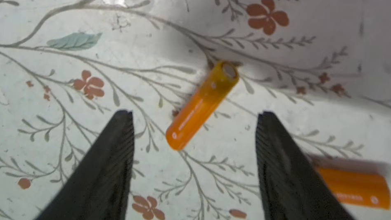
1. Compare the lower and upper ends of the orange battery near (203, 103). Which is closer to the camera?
the upper end
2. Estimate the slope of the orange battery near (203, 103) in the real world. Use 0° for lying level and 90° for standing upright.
5°
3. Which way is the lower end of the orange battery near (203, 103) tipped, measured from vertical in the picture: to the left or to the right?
to the left
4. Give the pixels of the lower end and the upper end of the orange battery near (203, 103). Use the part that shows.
(170, 146) and (233, 64)
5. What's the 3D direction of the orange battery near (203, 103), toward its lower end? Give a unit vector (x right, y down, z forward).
(-0.54, 0.59, 0.60)
